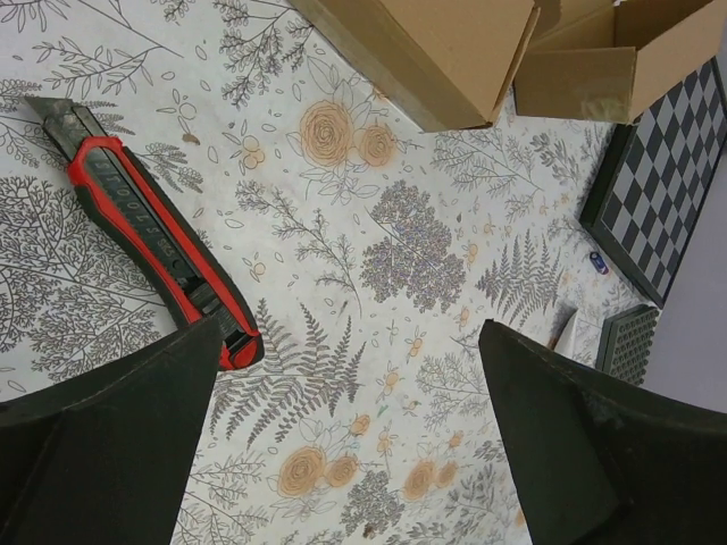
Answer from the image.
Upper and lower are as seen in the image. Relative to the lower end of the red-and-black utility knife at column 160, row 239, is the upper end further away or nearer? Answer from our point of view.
nearer
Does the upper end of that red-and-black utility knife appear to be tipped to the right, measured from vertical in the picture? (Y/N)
N
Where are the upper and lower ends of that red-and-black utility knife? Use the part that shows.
column 39, row 91 and column 259, row 359
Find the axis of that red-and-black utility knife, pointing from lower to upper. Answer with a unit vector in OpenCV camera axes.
[-0.41, -0.75, -0.53]
